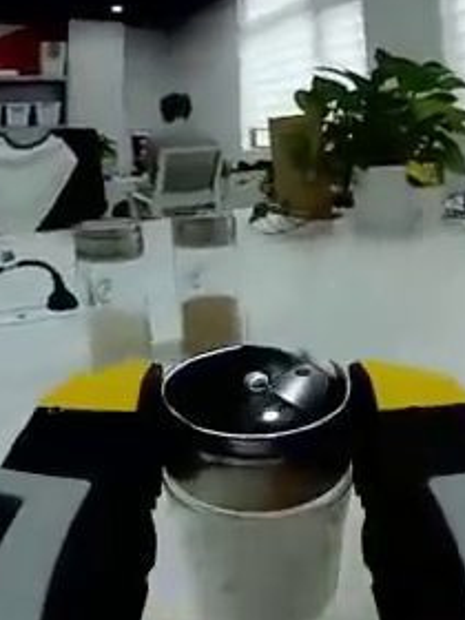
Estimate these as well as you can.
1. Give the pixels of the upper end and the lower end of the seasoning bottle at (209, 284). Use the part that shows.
(204, 213) and (215, 354)
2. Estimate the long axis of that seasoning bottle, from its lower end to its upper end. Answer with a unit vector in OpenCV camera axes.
(-0.06, -0.93, -0.36)
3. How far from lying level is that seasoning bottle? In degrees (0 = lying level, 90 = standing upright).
89 deg
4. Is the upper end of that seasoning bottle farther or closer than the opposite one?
Closer
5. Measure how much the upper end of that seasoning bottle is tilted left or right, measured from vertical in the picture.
Left by 4 deg
